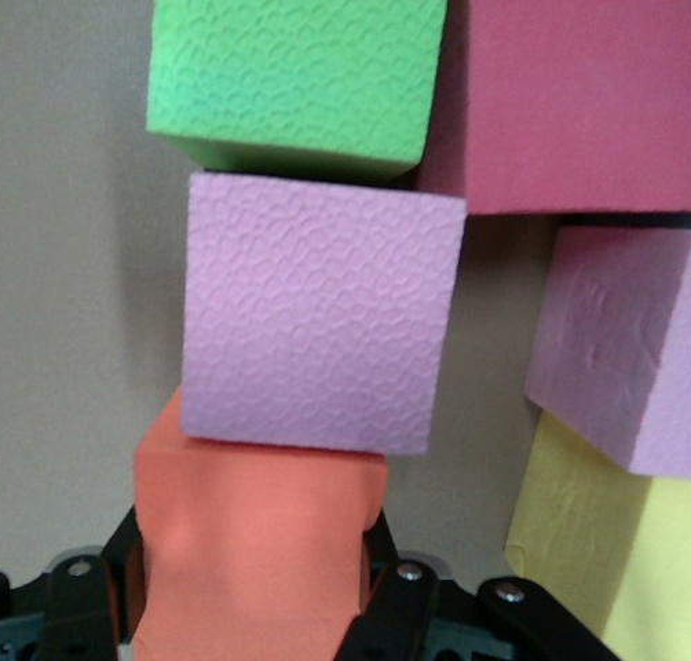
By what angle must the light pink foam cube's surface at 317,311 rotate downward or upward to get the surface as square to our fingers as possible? Turn it 7° up
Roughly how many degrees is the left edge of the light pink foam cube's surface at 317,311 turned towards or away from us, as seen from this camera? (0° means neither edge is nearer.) 4° towards
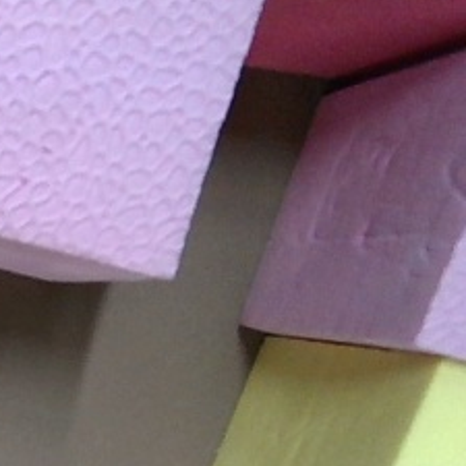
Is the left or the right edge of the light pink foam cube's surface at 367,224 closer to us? Right
